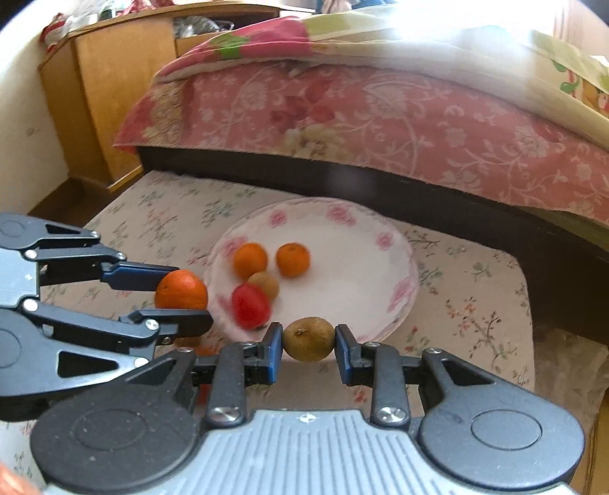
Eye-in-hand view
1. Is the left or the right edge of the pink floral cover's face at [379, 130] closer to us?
the right edge
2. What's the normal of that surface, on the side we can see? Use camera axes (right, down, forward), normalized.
(-0.42, 0.33, -0.85)
